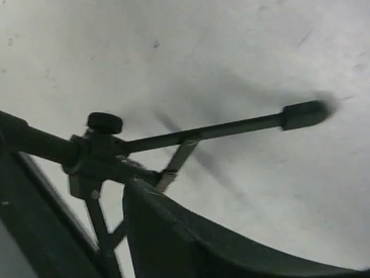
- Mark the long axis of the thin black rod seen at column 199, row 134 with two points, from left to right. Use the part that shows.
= column 124, row 147 and column 283, row 119
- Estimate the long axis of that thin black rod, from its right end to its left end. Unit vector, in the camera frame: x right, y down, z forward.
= x=-0.98, y=0.18, z=0.06
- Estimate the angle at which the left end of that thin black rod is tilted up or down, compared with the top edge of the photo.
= Down by 10 degrees.
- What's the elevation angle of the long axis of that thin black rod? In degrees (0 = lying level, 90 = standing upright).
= 36 degrees.
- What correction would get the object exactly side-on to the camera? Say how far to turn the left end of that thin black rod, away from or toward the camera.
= Turn it toward the camera by 2 degrees.
